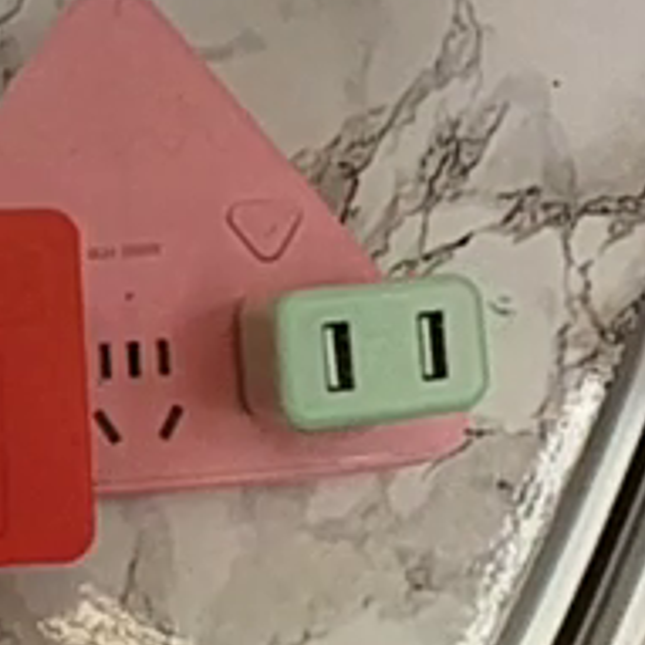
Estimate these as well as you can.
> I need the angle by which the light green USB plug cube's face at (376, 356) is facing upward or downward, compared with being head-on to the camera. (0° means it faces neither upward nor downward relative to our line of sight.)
0 degrees
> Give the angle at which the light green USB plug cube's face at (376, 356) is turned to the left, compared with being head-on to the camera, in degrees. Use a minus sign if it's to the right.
-17
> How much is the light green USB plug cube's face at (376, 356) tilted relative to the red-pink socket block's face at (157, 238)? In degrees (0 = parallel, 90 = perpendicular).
6 degrees
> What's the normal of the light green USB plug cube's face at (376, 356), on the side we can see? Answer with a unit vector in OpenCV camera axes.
x=0.25, y=-0.02, z=-0.97
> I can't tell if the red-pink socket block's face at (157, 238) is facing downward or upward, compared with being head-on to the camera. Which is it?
Upward
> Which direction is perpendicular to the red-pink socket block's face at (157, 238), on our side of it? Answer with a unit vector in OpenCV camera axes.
x=0.24, y=-0.13, z=-0.96
